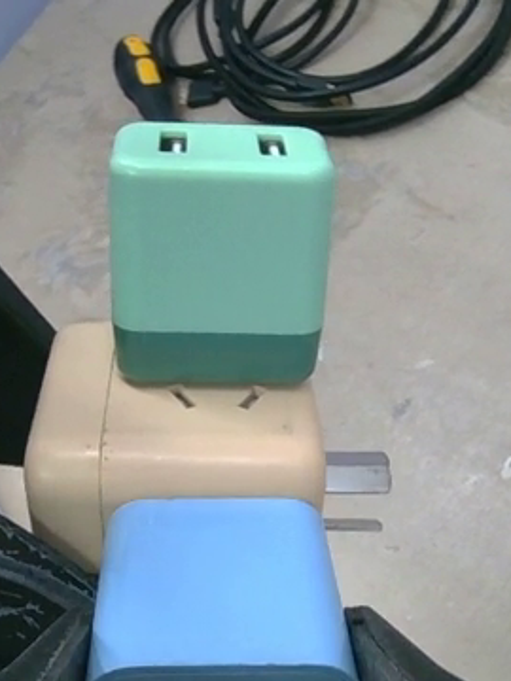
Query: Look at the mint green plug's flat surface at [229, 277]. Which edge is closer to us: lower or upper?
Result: the upper edge
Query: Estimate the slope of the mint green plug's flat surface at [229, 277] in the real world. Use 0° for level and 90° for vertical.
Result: 65 degrees
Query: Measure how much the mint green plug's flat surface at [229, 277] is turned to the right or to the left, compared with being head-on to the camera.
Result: 0 degrees
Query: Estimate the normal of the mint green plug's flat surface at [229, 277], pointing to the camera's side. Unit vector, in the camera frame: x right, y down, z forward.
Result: x=0.03, y=0.43, z=-0.90
